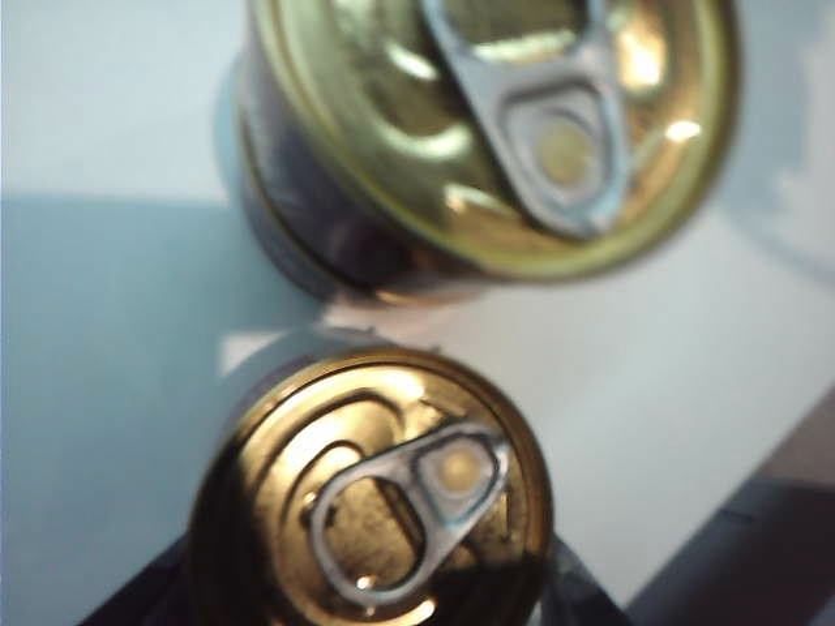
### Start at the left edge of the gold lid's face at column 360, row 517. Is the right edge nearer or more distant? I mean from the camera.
more distant

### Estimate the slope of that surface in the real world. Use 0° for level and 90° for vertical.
2°

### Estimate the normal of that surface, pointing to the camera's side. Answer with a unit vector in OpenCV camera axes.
(0.25, -0.06, -0.97)

